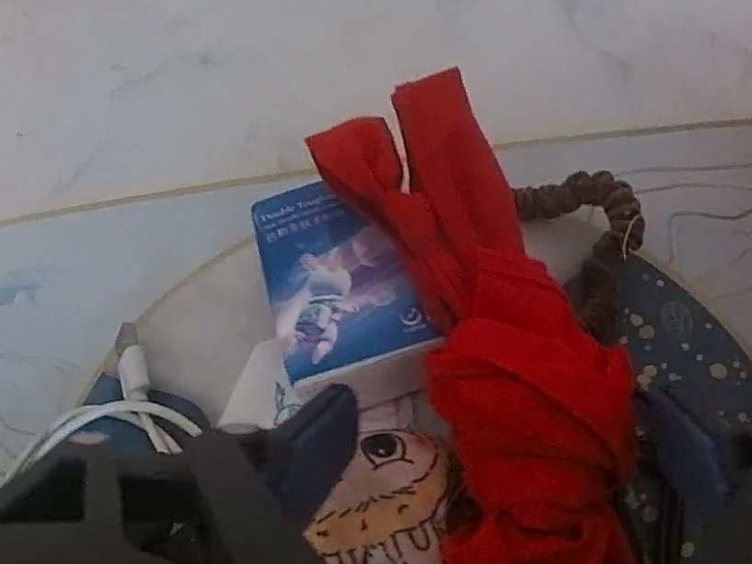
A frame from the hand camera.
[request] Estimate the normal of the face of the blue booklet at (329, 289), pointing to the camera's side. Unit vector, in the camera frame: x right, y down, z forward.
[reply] x=-0.22, y=-0.57, z=-0.80
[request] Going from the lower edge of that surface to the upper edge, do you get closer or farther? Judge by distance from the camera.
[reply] Farther
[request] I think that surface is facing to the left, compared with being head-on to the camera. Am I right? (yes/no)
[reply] Yes
